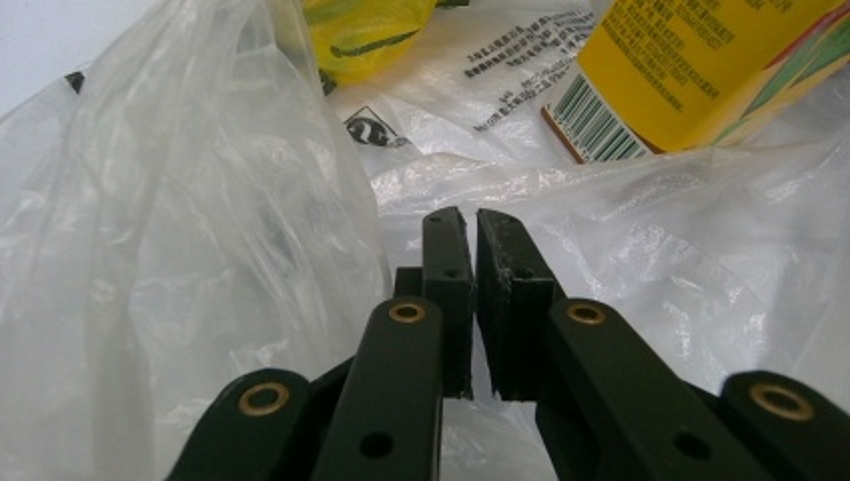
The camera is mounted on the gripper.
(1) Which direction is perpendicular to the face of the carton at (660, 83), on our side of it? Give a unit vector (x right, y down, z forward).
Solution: x=-0.82, y=0.36, z=-0.46
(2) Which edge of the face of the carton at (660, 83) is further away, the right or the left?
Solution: The left edge
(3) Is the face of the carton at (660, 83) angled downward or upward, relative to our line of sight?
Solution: Downward
